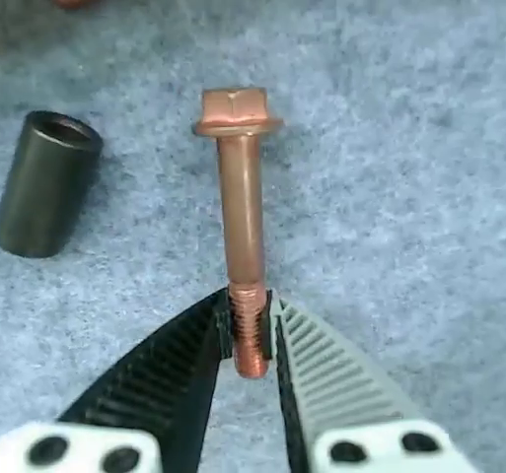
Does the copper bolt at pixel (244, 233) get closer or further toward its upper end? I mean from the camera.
closer
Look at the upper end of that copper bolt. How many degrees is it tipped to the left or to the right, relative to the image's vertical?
3° left
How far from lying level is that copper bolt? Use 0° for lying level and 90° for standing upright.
2°
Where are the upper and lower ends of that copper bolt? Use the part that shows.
(237, 88) and (251, 378)
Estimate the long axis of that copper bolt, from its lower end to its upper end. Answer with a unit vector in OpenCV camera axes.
(-0.04, -0.89, -0.46)
